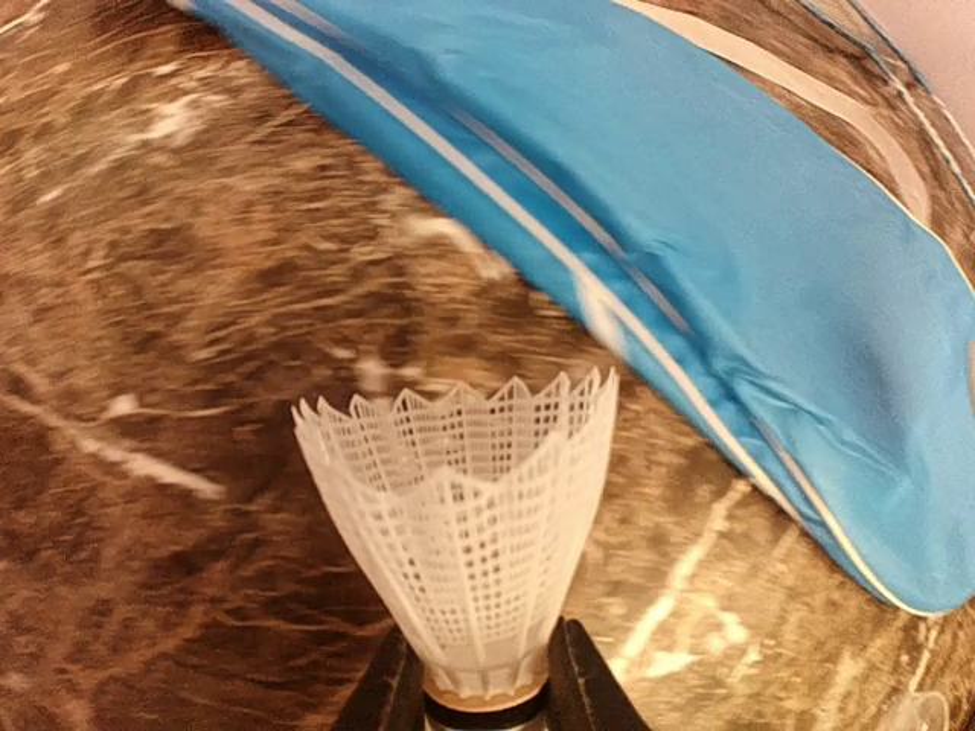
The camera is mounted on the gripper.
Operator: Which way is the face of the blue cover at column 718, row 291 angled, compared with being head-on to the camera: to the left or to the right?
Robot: To the right
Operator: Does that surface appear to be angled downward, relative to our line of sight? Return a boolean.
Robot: False
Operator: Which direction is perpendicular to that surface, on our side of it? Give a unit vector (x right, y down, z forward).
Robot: (0.30, -0.27, -0.92)
